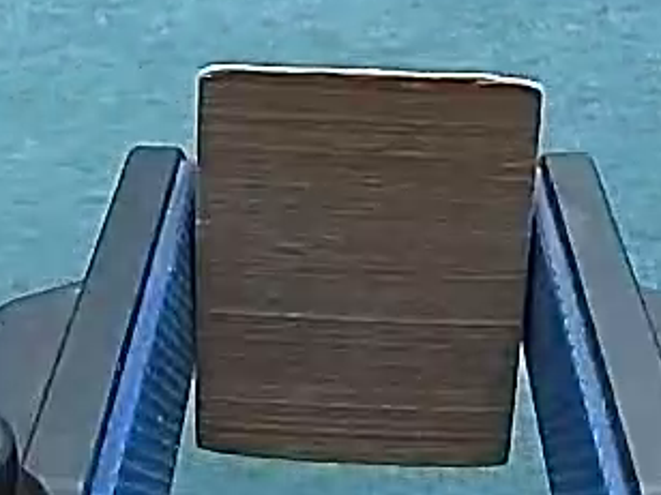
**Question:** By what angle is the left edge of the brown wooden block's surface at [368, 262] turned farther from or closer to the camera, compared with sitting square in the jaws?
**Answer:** 0°.

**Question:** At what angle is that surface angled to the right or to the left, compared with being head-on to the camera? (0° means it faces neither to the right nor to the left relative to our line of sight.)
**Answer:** Right by 1°.

